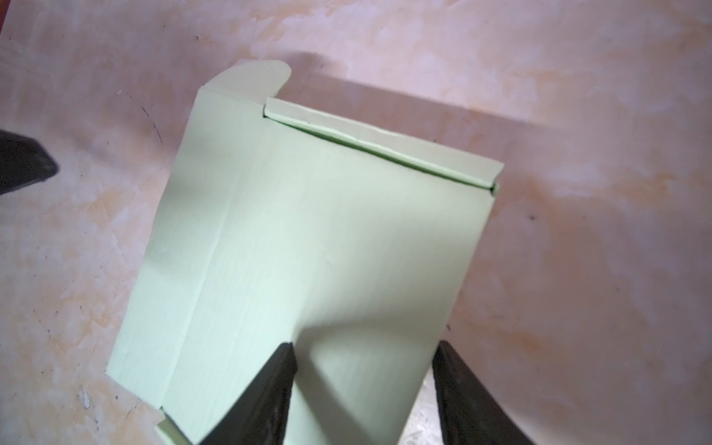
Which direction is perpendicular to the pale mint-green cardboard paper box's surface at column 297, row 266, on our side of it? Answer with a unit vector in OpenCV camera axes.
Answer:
[-0.33, -0.07, -0.94]
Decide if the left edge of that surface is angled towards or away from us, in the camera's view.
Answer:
away
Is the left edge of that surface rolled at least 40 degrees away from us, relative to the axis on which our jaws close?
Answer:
no
